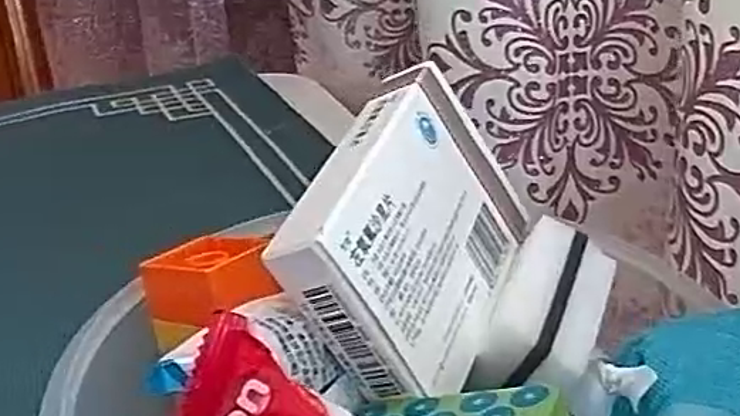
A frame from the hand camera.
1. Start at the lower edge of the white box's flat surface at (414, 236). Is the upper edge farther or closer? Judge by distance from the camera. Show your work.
Normal (right, down, forward): [0.74, -0.33, -0.59]
Result: farther
